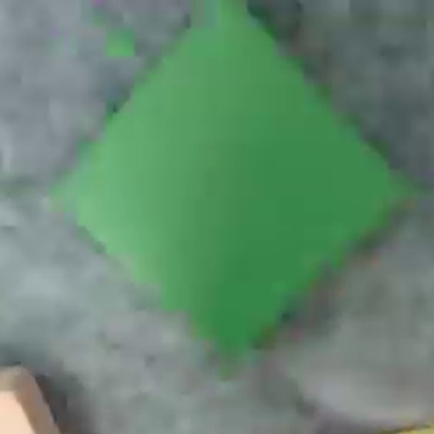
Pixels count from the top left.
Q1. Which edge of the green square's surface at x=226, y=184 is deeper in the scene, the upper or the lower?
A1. The lower edge

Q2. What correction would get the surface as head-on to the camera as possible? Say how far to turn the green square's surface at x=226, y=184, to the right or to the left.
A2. Turn it to the right by 3 degrees

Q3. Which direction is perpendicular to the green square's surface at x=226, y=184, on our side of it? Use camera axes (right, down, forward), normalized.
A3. x=-0.06, y=0.20, z=-0.98

